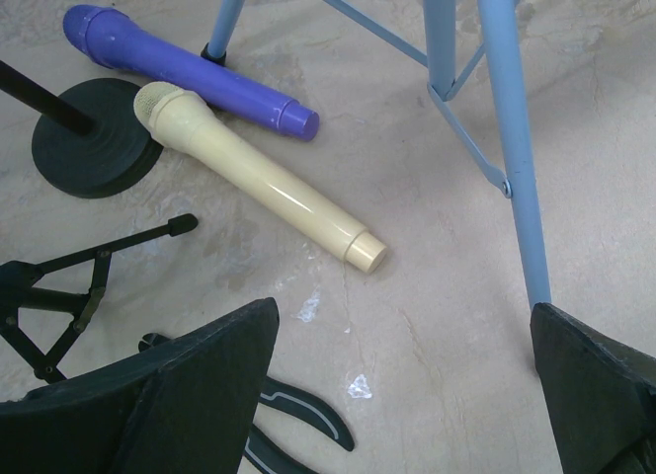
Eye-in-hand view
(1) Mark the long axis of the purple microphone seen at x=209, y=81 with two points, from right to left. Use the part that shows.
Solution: x=318, y=128 and x=64, y=18
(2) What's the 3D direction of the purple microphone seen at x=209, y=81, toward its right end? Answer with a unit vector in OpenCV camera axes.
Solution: [0.86, 0.41, -0.30]
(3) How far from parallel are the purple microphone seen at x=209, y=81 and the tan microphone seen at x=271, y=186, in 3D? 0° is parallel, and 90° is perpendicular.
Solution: 11°
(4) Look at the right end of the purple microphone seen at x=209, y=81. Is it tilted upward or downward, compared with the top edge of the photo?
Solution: down
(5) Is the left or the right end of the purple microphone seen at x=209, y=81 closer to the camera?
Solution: right
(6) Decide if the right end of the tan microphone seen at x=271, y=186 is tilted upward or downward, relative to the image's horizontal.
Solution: down
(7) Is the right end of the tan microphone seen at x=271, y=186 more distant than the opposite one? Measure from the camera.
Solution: no
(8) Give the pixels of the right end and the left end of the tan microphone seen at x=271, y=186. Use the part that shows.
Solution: x=379, y=264 and x=139, y=90
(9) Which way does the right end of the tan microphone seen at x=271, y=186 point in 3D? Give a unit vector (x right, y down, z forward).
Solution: [0.76, 0.56, -0.32]
